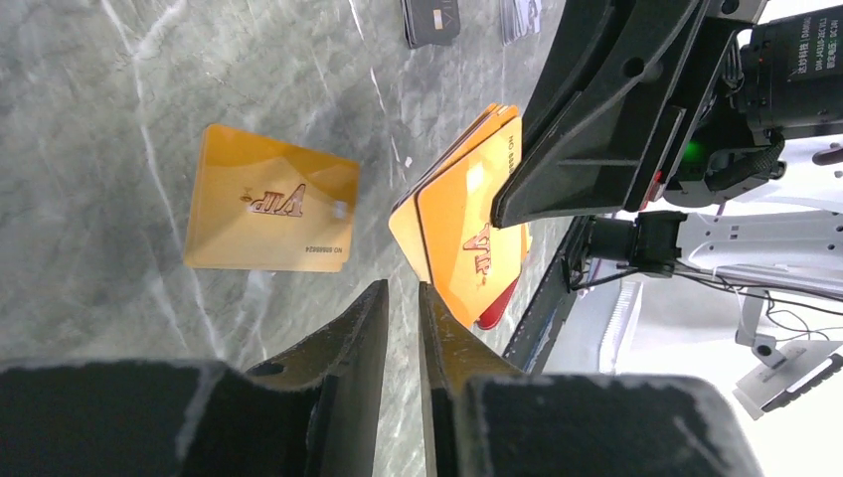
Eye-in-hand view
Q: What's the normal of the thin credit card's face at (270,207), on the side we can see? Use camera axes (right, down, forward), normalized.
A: [0.82, 0.14, -0.55]
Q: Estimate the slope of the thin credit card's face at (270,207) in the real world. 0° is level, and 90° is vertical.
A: 1°
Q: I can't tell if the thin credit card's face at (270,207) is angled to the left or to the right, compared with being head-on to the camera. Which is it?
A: To the right
